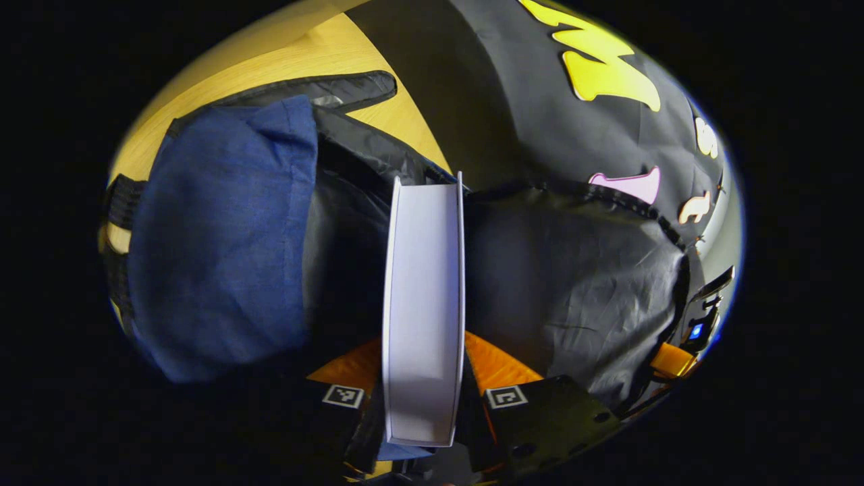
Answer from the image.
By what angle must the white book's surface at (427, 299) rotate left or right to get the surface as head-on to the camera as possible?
Turn it 1° right.
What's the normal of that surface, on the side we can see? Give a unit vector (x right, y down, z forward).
(0.00, -0.33, -0.94)
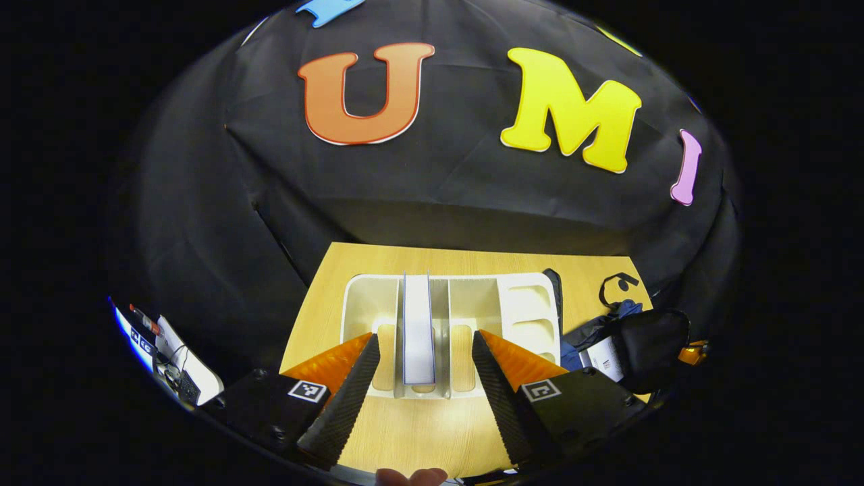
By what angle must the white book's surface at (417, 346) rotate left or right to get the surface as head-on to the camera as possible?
Turn it 1° left.
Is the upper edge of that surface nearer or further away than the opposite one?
Further away.
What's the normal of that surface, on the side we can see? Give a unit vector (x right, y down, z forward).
(0.08, -0.74, -0.67)
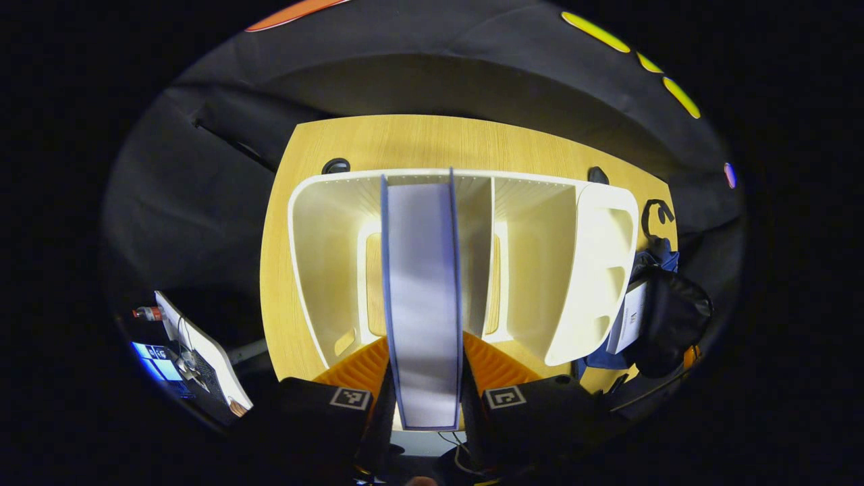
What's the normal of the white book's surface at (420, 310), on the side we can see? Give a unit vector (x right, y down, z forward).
(0.00, -0.15, -0.99)
